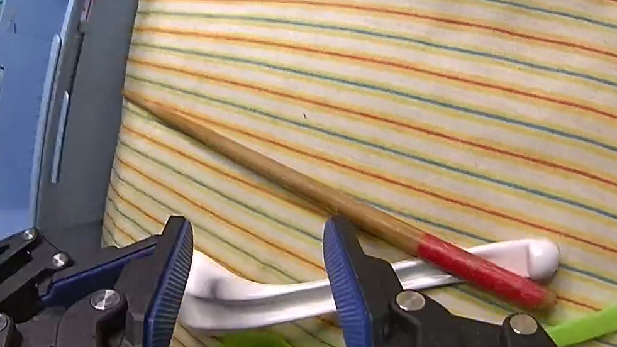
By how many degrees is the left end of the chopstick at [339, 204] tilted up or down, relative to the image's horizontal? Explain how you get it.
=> Ends: left [124, 91]; right [552, 306]
Result: 27° up.
